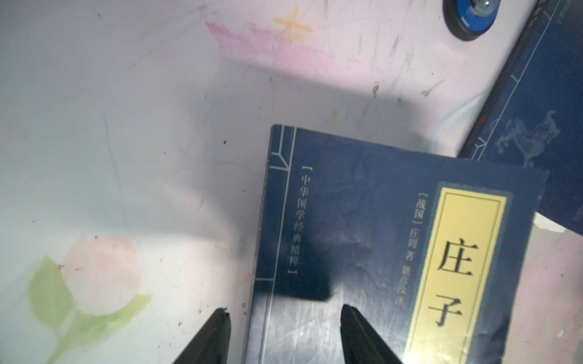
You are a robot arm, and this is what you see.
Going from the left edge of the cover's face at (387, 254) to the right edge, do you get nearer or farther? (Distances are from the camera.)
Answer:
Farther.
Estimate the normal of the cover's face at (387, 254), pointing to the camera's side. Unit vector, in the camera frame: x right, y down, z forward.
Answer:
[0.13, 0.02, -0.99]
